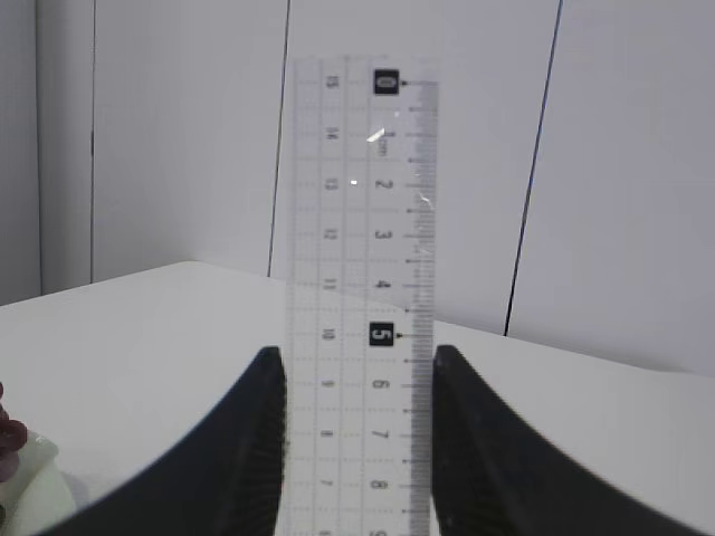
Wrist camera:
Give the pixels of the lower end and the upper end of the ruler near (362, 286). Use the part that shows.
(368, 535) and (357, 55)
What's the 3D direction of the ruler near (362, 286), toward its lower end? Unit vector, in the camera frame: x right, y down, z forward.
[0.02, 1.00, 0.03]
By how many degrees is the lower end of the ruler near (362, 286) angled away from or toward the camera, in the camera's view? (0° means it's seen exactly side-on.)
away from the camera by 4 deg
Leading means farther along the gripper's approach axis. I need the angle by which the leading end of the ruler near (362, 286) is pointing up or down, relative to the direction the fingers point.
up by 65 deg
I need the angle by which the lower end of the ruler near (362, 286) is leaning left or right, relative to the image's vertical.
right by 1 deg
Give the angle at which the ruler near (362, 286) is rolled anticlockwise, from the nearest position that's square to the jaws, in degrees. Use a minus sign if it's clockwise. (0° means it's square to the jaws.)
1
